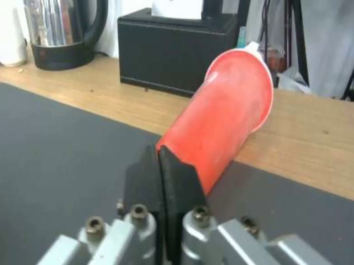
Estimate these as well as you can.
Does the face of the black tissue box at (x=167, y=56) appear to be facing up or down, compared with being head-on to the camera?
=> down
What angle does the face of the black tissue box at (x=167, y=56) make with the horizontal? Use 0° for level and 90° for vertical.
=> 89 deg
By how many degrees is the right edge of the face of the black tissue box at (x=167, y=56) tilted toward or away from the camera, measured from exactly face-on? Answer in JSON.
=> {"direction": "toward", "degrees": 21}
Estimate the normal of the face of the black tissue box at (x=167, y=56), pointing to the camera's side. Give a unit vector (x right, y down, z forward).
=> [-0.31, 0.45, -0.84]
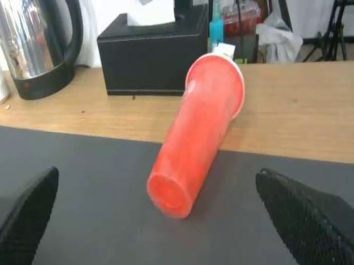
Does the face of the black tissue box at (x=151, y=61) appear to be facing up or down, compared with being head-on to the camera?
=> down
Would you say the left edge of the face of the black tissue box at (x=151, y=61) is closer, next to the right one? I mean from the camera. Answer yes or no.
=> no
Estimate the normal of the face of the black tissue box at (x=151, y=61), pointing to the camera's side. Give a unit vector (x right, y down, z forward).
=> [-0.18, 0.56, -0.81]
